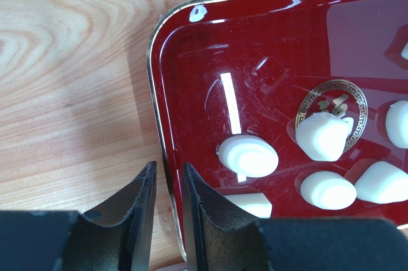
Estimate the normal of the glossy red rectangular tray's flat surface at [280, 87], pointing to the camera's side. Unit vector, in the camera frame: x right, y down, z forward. (0.28, 0.22, -0.94)
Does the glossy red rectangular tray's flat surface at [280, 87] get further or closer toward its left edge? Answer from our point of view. closer
